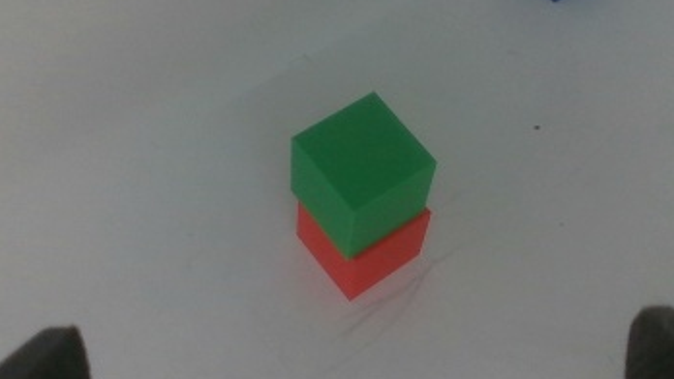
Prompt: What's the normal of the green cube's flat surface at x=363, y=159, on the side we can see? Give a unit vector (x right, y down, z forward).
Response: (0.09, -0.44, -0.89)

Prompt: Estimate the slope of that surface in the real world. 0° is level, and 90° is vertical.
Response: 9°

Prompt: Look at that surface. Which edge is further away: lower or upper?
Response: upper

